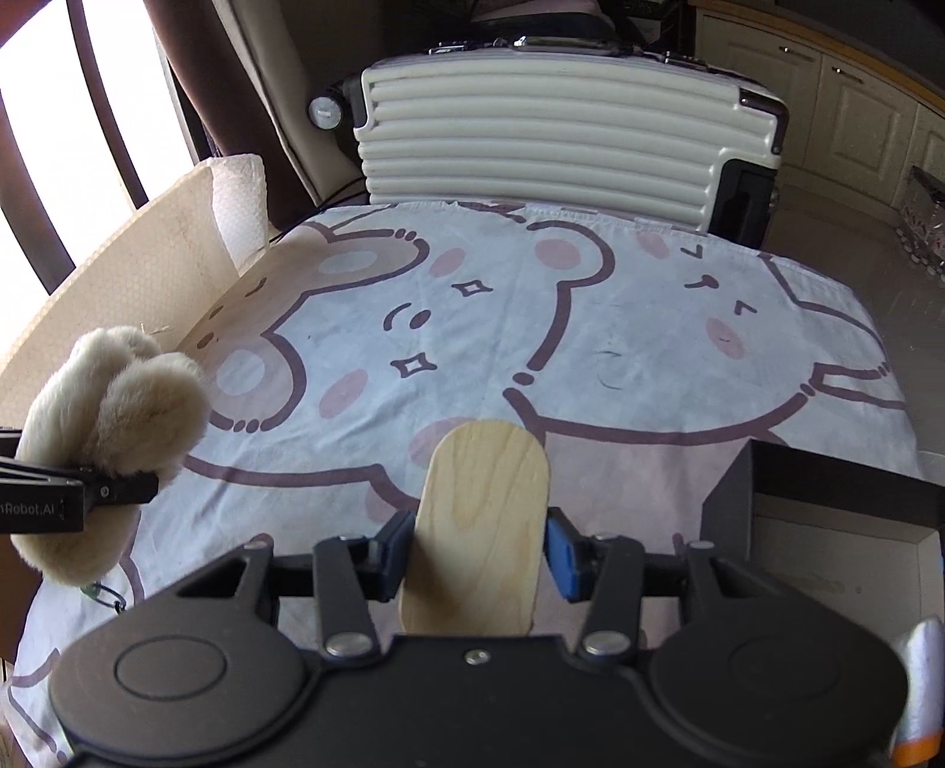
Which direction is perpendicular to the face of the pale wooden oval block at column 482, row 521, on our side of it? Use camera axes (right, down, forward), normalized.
(-0.09, -0.60, -0.79)
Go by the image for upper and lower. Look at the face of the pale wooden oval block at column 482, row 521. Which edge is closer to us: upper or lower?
The lower edge.
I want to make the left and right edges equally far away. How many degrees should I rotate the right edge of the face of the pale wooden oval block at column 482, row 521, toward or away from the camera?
Turn it 5 degrees away from the camera.
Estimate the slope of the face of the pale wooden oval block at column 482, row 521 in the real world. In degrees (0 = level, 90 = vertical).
4 degrees.
